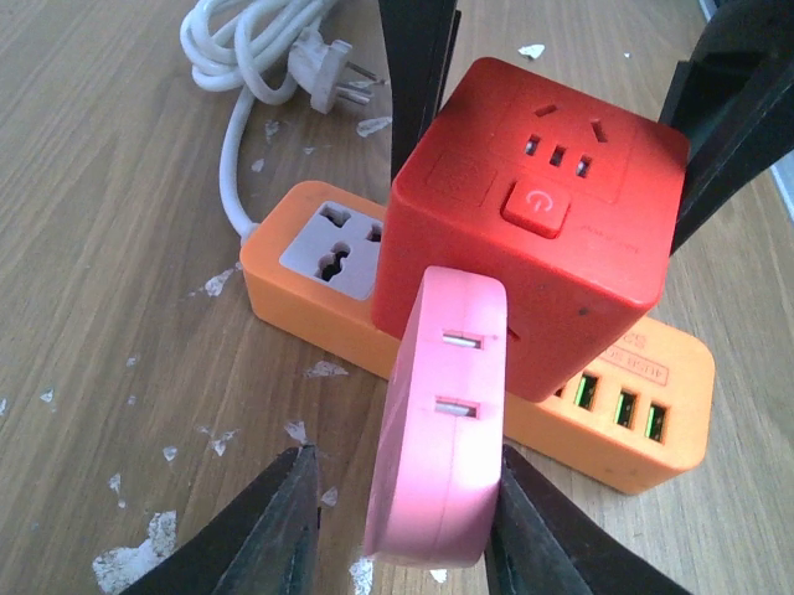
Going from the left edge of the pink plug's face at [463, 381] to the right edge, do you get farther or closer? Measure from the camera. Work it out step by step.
Normal (right, down, forward): x=0.07, y=-0.48, z=-0.88
Result: Farther

